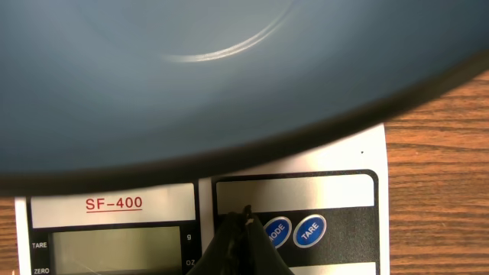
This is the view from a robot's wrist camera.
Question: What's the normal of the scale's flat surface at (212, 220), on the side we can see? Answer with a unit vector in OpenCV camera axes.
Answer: x=0.03, y=0.01, z=-1.00

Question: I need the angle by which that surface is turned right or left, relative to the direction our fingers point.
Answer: 2 degrees right.

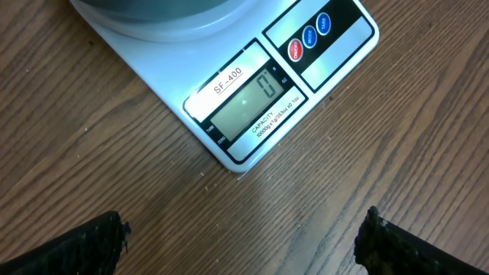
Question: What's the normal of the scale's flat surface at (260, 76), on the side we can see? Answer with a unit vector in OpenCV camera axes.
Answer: x=0.15, y=0.01, z=-0.99

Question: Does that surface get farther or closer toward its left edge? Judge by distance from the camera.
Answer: Closer.

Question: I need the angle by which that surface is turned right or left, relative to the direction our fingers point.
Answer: 10 degrees right.

